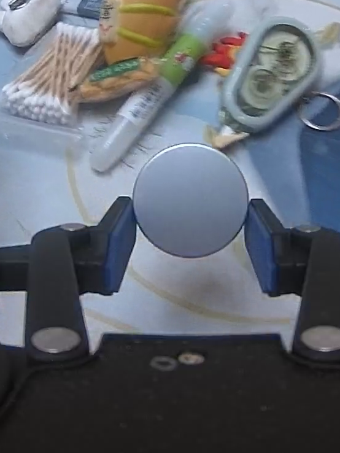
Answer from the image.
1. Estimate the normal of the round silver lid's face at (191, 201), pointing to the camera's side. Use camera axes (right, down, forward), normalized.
x=-0.05, y=0.10, z=-0.99
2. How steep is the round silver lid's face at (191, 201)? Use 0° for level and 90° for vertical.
28 deg
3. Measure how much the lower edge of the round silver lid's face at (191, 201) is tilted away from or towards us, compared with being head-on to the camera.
2 deg away
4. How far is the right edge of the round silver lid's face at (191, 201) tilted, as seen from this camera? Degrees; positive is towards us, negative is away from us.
0
